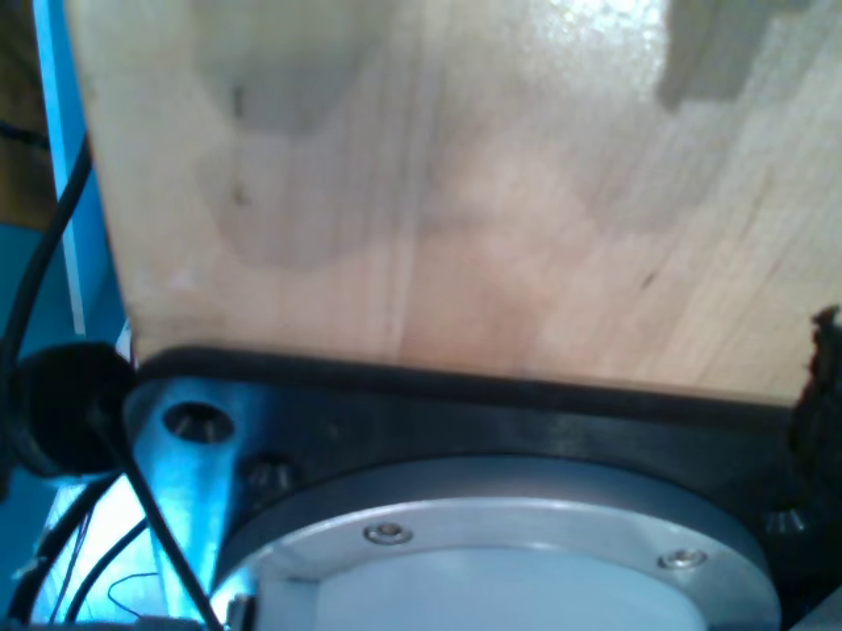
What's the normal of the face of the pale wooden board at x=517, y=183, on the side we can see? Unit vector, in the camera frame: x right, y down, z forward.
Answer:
(-0.02, 0.71, -0.70)
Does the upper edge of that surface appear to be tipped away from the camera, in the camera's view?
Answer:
no
